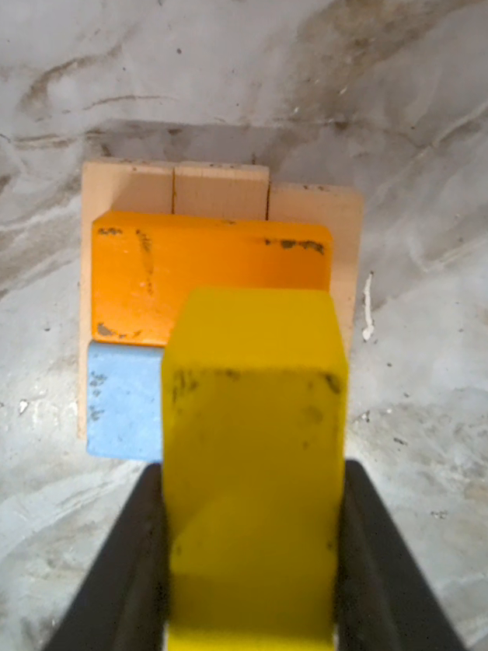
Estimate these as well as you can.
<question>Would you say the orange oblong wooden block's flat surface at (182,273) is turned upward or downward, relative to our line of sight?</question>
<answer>down</answer>
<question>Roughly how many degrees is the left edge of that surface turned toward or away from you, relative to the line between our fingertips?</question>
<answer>4 deg away</answer>
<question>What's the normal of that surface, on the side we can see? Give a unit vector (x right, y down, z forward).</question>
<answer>[-0.07, 0.37, -0.93]</answer>
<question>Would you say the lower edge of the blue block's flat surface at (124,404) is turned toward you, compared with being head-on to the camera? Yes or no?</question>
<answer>no</answer>
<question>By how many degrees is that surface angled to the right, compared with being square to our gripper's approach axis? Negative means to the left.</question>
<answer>-4</answer>
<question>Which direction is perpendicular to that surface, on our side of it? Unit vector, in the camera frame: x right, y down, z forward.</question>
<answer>[-0.07, 0.38, -0.92]</answer>
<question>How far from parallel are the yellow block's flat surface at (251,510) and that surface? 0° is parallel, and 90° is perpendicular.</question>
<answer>3 deg</answer>
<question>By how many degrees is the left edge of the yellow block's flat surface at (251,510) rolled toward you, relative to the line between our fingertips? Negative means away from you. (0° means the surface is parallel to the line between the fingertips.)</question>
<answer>-1</answer>
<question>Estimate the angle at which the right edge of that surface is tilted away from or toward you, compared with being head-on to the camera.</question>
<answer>0 deg</answer>
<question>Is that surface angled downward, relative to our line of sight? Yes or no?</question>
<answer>yes</answer>
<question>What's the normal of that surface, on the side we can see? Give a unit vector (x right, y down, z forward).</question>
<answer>[-0.02, 0.35, -0.94]</answer>
